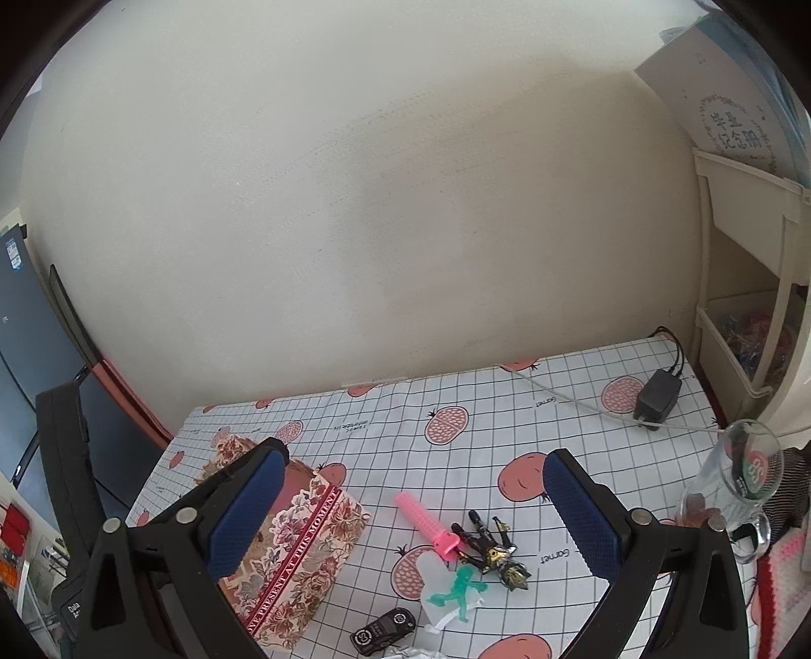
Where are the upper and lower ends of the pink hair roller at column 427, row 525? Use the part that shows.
column 397, row 494 and column 457, row 554
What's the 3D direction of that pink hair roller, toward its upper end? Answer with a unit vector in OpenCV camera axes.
[-0.52, -0.15, 0.84]
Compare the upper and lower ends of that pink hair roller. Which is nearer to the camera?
Lower.
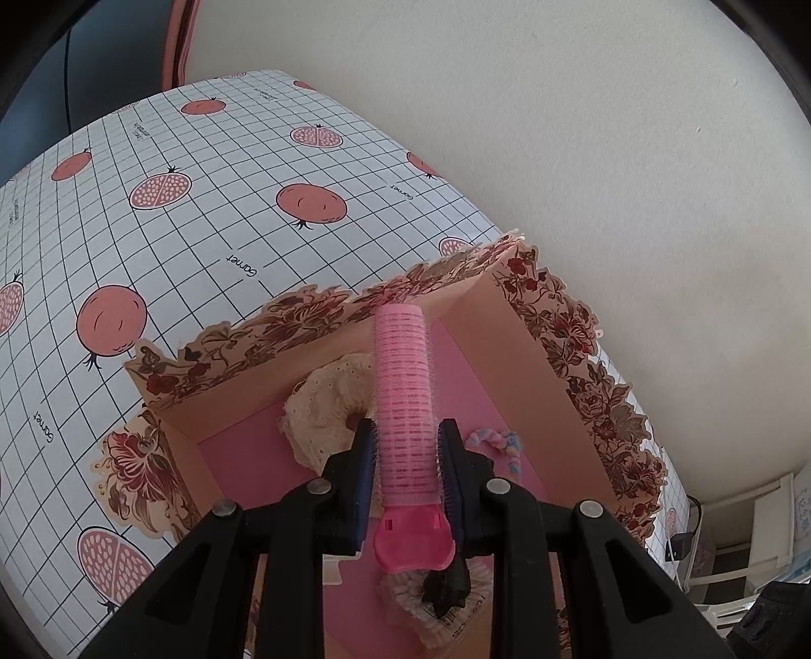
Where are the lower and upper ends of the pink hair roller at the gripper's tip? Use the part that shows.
column 417, row 572 and column 397, row 303
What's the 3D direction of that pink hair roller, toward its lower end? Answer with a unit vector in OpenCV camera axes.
[0.07, 0.89, -0.44]
